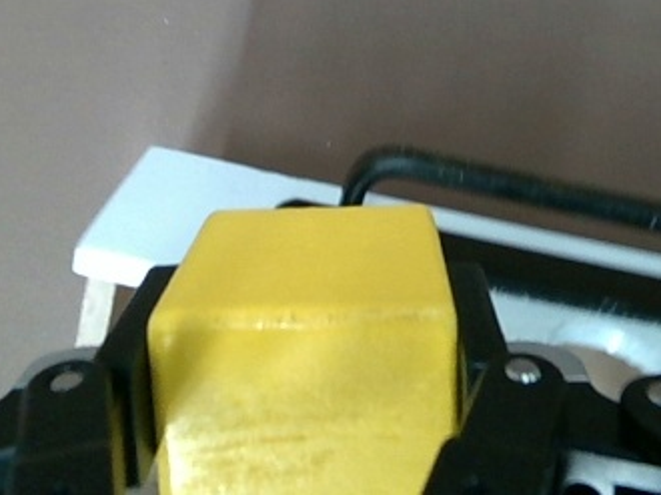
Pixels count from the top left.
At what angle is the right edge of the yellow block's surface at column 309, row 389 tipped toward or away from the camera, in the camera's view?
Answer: toward the camera by 3°
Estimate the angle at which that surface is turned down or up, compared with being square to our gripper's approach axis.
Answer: down by 3°
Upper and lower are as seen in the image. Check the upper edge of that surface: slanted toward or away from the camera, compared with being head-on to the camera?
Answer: toward the camera
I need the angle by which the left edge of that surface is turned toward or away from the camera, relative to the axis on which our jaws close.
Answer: toward the camera by 1°
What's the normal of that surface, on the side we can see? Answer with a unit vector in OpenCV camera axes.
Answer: [-0.02, 0.44, -0.90]
